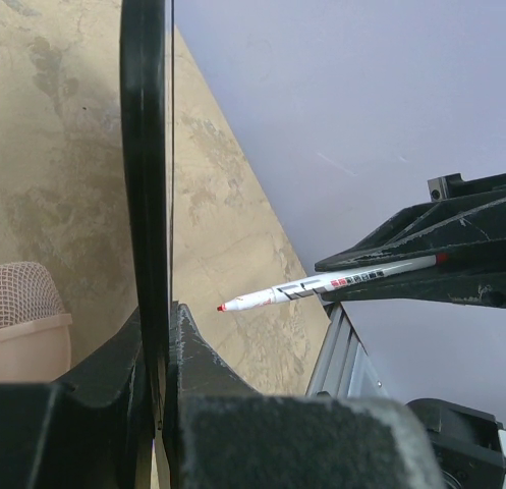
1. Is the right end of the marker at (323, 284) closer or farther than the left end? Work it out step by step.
Ends: right (446, 255); left (216, 308)
Axis, left to right (right, down, forward): x=0.97, y=-0.22, z=0.14
Result: farther
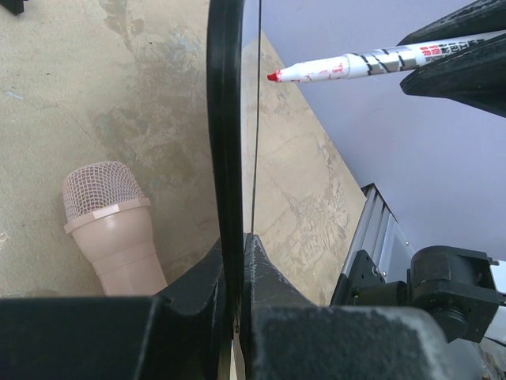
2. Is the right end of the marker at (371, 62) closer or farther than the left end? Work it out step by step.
Ends: right (505, 37); left (268, 80)
Axis, left to right (right, down, forward): x=0.97, y=-0.21, z=0.09
Result: farther
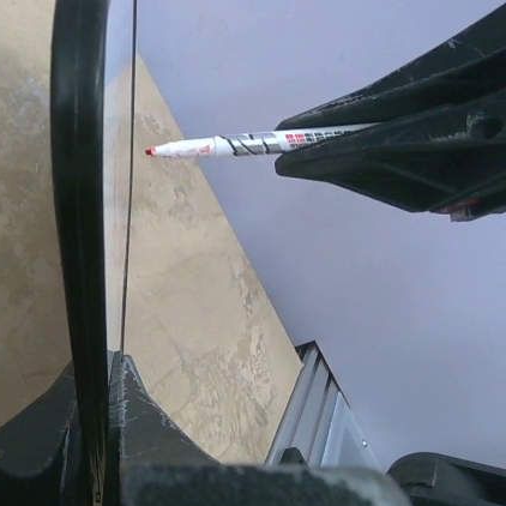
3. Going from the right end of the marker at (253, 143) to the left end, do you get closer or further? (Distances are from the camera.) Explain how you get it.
Ends: left (145, 155); right (374, 129)
Axis, right to left (right, down, forward): x=-0.98, y=0.09, z=-0.19
Result: closer
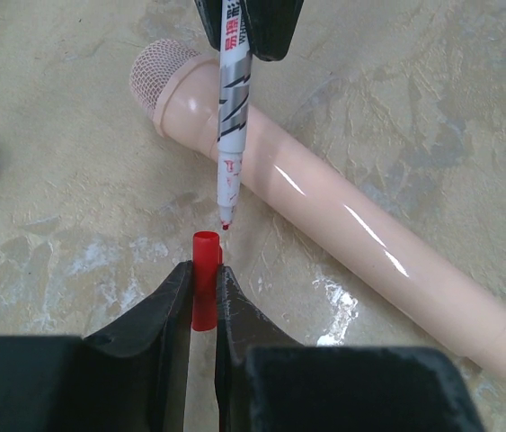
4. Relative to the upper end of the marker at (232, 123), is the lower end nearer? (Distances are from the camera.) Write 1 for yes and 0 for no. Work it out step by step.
Ends: lower (226, 230); upper (239, 0)
Axis, upper to lower (right, down, forward): x=-0.08, y=0.88, z=0.46
Result: 0
